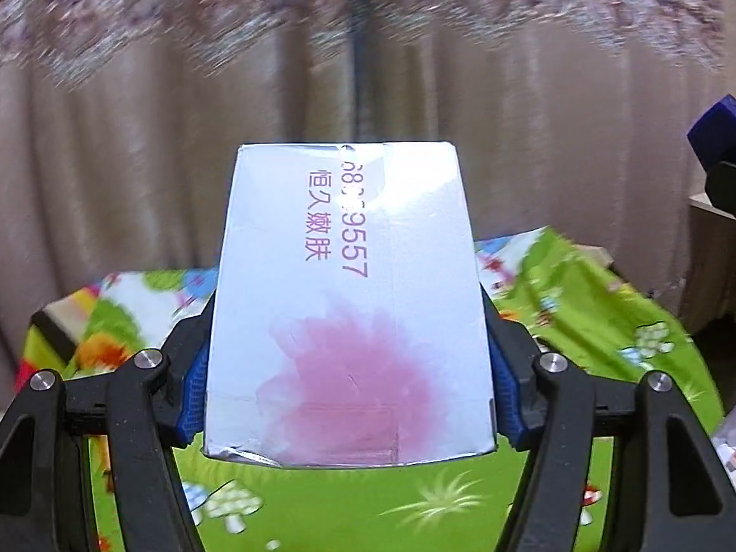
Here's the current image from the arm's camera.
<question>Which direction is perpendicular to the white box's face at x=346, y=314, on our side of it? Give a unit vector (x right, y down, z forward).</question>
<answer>[0.04, -0.34, -0.94]</answer>
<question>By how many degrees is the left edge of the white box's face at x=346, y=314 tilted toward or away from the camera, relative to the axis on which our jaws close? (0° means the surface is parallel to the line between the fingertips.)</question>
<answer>1 deg away</answer>
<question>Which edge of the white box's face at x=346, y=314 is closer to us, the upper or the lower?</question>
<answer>lower</answer>
